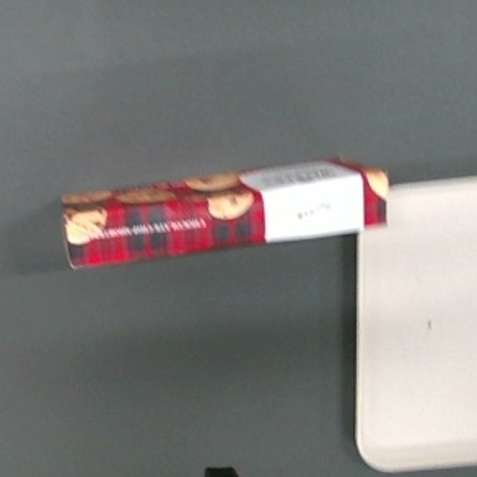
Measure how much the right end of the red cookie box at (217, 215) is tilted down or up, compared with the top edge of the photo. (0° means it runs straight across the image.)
9 deg up
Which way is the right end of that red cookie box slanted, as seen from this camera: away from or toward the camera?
away
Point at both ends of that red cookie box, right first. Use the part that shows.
(389, 187) and (65, 239)
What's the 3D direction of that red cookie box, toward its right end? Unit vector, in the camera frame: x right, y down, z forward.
(0.96, -0.15, 0.25)
